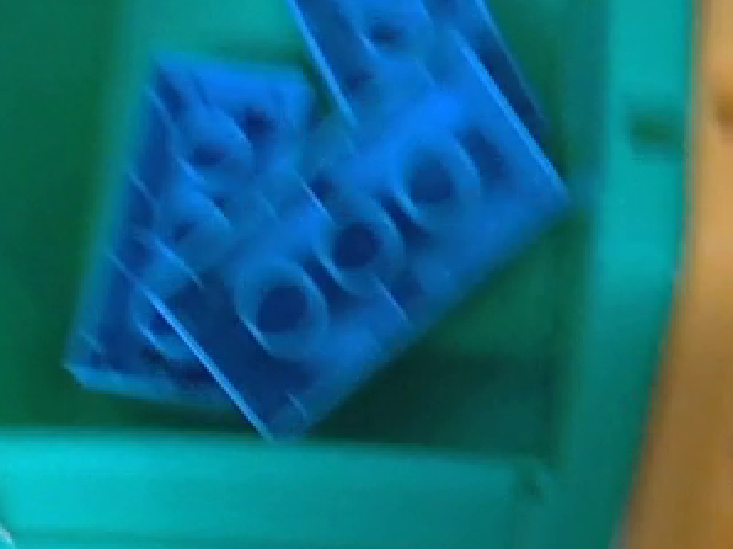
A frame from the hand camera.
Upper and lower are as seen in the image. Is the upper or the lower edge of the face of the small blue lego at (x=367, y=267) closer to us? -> the lower edge
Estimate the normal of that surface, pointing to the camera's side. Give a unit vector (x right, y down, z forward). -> x=0.05, y=-0.21, z=-0.98
